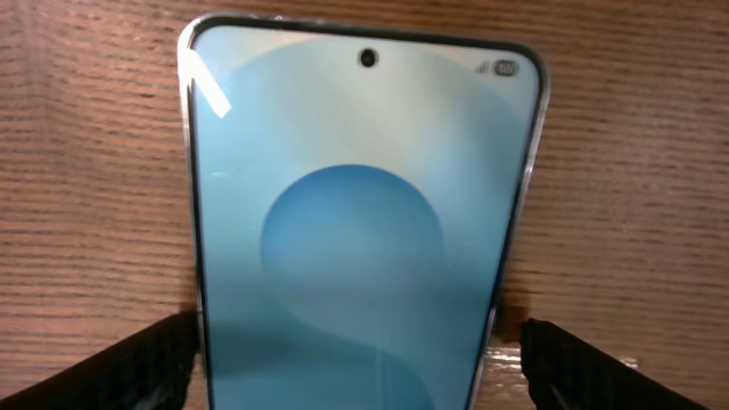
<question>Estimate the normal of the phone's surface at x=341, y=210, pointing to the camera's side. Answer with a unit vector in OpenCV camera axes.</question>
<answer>x=0.04, y=0.30, z=-0.95</answer>
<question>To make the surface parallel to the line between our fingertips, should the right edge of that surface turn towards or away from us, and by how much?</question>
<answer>turn it 3 deg towards us</answer>
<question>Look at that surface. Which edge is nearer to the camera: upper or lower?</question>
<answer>upper</answer>
